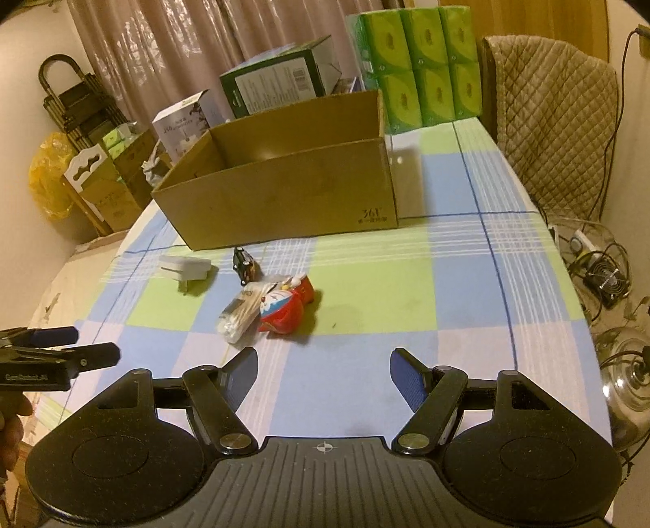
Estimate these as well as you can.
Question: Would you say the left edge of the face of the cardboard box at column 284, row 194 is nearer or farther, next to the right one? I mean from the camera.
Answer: Farther

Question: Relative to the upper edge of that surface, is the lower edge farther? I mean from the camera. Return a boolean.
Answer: True

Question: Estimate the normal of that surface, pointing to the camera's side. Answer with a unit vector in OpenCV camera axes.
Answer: (-0.13, 0.76, -0.64)

